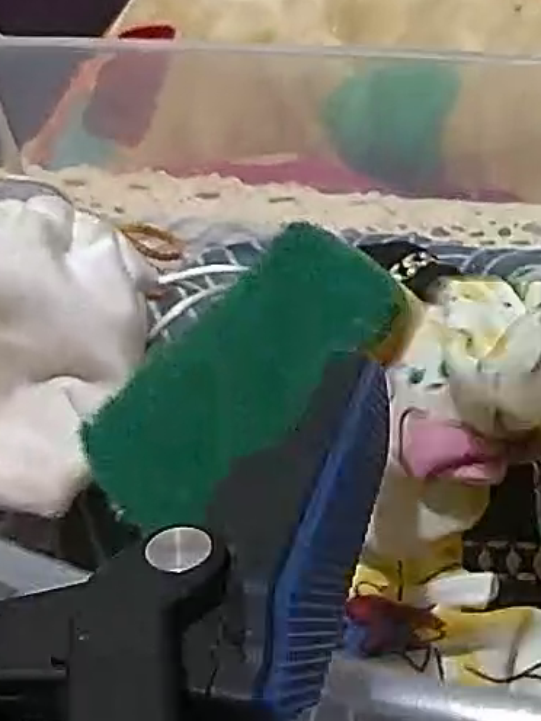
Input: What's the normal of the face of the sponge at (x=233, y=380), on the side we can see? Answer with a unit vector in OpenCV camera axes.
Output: (-0.42, -0.42, -0.80)
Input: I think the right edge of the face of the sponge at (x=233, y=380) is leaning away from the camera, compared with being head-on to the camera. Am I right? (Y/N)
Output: N
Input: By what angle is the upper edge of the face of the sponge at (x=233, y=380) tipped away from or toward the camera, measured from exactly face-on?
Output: away by 27°
